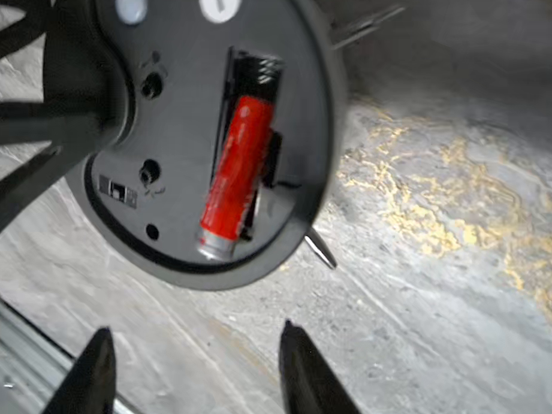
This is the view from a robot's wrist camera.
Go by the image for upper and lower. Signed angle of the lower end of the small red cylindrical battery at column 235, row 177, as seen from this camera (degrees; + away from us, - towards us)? 14
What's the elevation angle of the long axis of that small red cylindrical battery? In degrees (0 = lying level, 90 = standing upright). 15 deg
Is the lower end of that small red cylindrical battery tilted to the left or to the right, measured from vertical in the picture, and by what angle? 17 deg to the left
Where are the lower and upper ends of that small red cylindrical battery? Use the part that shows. column 211, row 258 and column 259, row 98
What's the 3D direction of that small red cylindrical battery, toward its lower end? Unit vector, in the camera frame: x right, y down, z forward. [-0.32, 0.91, 0.26]
